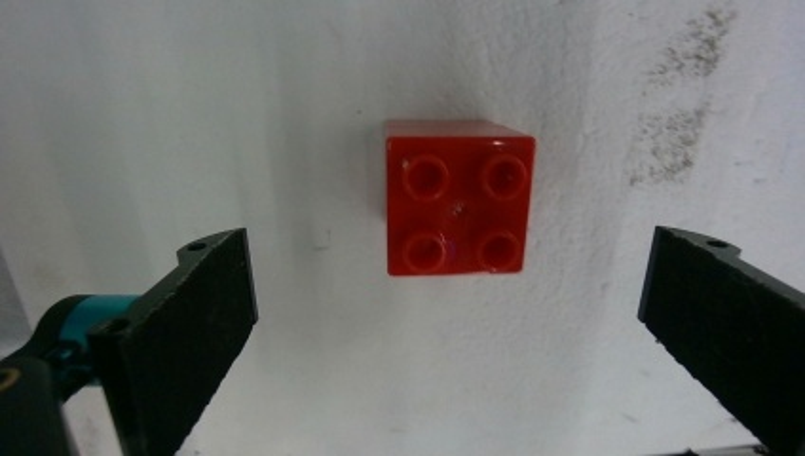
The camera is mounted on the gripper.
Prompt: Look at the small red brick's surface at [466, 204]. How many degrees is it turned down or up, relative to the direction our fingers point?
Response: down by 2°

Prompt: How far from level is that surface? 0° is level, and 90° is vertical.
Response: 2°

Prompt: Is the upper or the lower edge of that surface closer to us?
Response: upper

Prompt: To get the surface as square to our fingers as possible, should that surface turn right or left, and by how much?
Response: turn it left by 4°

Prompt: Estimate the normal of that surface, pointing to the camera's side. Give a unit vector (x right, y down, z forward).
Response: [0.07, 0.34, -0.94]

